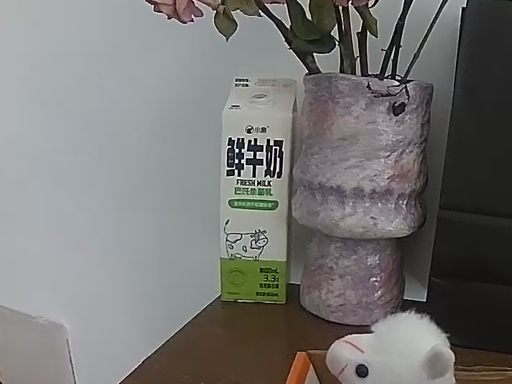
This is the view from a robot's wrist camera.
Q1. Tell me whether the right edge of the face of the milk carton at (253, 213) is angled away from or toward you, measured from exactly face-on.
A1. toward

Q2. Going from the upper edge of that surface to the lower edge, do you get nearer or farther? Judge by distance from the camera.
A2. farther

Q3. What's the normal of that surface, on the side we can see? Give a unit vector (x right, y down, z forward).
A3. [-0.16, 0.18, -0.97]

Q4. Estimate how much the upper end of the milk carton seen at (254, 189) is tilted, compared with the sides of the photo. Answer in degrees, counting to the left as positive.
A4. -2

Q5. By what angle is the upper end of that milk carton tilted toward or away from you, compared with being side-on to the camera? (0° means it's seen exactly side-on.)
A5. 11 degrees toward

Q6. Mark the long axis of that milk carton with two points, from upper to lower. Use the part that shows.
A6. (260, 77) and (252, 302)

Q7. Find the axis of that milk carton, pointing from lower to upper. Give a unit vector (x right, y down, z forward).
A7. [0.03, -0.98, -0.18]

